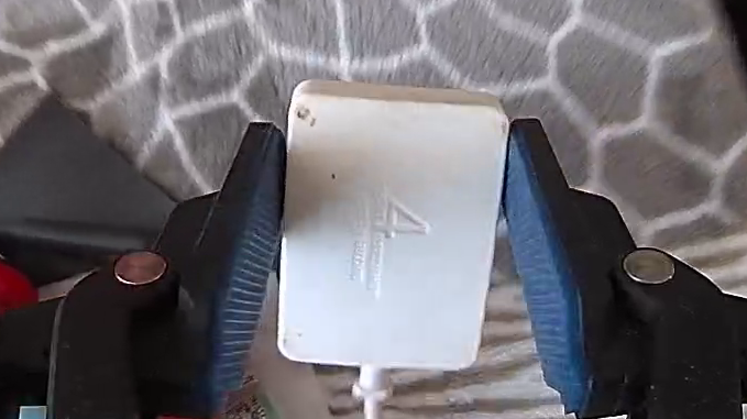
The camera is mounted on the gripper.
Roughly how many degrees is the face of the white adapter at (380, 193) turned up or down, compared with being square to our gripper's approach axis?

Up by 13°

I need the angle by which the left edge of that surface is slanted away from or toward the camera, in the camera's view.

Away by 3°

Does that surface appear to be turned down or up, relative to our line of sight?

Down

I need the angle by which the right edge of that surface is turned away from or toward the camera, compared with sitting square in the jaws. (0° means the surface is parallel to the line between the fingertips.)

Toward by 2°

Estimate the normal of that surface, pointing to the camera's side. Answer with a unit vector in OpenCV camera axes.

x=-0.05, y=0.38, z=-0.92

